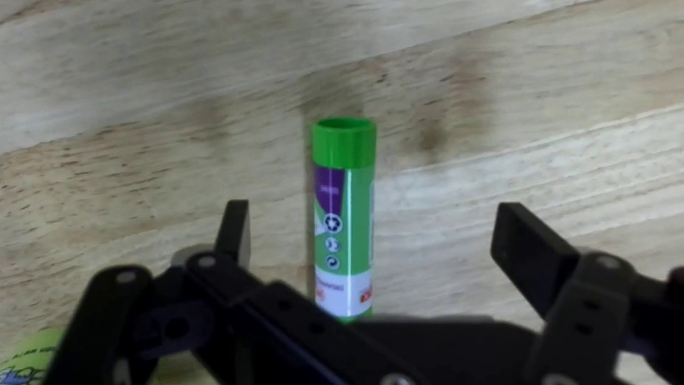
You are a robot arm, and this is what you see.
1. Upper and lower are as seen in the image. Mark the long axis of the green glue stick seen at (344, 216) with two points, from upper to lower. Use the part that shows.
(347, 117) and (340, 321)
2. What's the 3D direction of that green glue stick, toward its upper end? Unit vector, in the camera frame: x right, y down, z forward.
(0.03, -0.94, -0.34)
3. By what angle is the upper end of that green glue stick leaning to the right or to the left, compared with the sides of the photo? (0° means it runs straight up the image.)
right by 2°
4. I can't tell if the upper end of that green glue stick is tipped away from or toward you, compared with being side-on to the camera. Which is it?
toward
